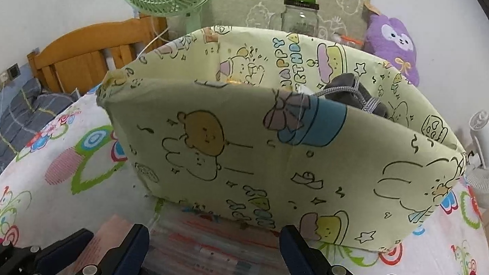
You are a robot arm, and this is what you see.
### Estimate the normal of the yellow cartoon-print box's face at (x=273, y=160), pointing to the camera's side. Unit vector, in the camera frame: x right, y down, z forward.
[-0.21, 0.60, -0.77]

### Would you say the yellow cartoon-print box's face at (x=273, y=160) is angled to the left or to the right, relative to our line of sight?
left

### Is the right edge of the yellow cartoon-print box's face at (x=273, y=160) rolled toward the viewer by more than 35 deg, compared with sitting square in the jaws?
no

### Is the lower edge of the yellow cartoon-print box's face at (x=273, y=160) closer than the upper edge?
no

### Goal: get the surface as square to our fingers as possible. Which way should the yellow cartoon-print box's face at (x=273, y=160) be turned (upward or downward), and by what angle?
turn it 35 deg up

